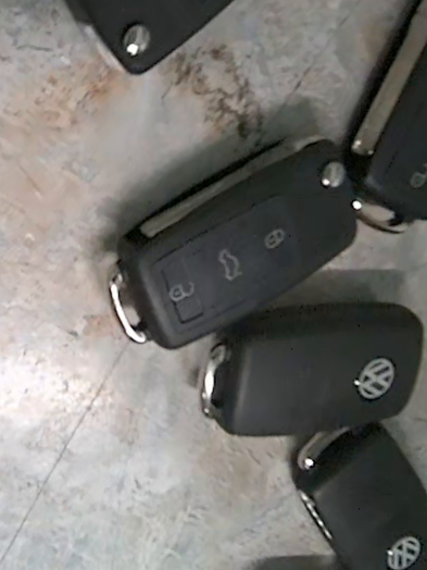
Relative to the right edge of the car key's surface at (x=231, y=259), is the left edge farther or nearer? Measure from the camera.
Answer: Nearer.
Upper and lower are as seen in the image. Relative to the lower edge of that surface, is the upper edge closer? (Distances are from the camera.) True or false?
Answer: True.
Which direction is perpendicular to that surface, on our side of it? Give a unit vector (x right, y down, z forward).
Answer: x=0.45, y=0.34, z=-0.83
